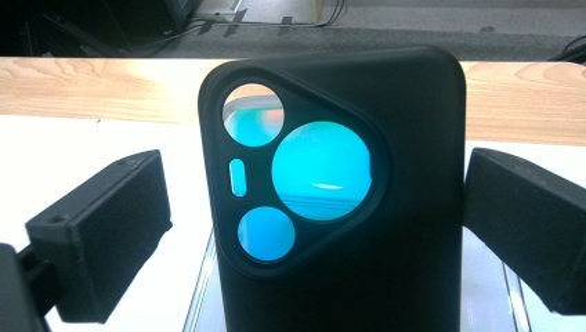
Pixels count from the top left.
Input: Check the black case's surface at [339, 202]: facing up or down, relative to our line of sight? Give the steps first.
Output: Normal (right, down, forward): x=-0.02, y=0.17, z=-0.99
Result: down
